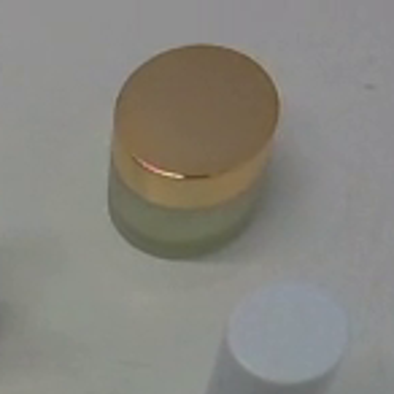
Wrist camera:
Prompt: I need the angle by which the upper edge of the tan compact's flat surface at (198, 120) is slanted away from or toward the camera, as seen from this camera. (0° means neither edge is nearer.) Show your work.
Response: Normal (right, down, forward): (0.05, -0.55, -0.84)
Result: 37° away from the camera

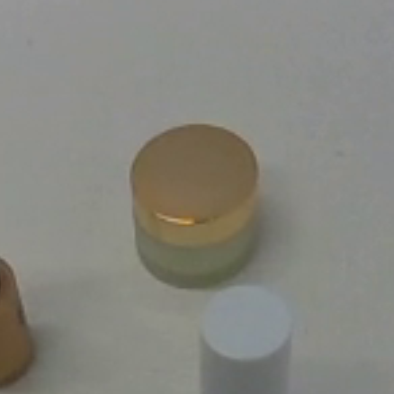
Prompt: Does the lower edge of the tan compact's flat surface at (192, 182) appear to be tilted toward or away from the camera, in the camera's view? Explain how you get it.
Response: Normal (right, down, forward): (-0.05, -0.61, -0.79)
Result: toward the camera

